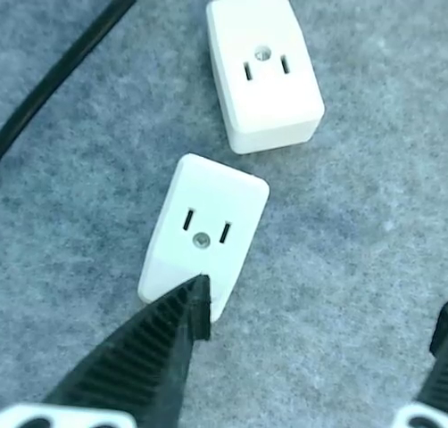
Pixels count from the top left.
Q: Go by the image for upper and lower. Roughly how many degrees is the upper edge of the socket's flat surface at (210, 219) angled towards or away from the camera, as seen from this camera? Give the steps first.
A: Normal (right, down, forward): [0.03, 0.01, -1.00]
Result: towards by 1°
